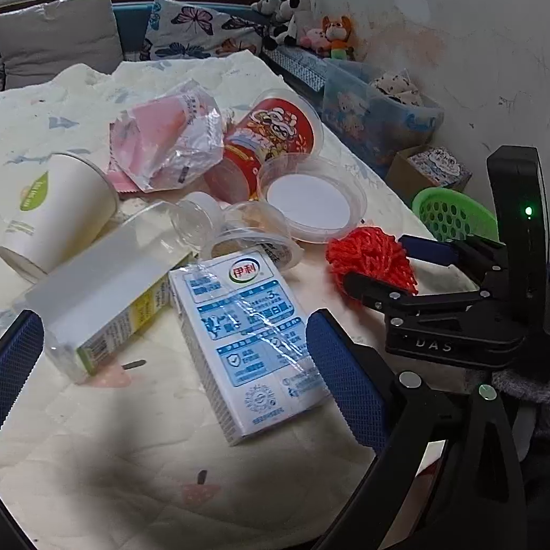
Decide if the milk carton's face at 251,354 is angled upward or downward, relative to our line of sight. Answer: upward
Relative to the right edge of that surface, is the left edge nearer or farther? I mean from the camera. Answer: nearer
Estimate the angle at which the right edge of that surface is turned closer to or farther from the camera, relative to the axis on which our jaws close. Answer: closer to the camera by 1°
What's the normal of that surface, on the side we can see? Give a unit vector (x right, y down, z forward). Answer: (0.22, -0.61, -0.76)
